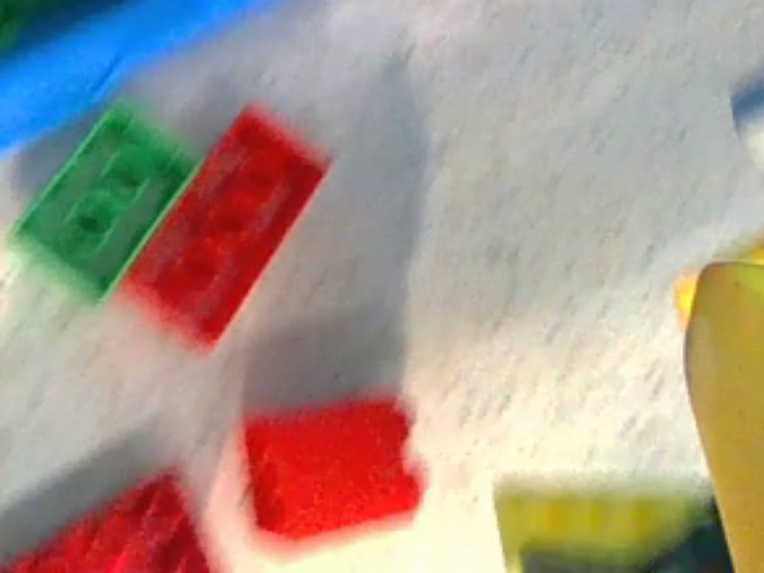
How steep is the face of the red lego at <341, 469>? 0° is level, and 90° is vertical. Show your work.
Normal (right, down, forward): [0.38, -0.11, -0.92]
Up: [0.38, -0.08, -0.92]
Result: 2°
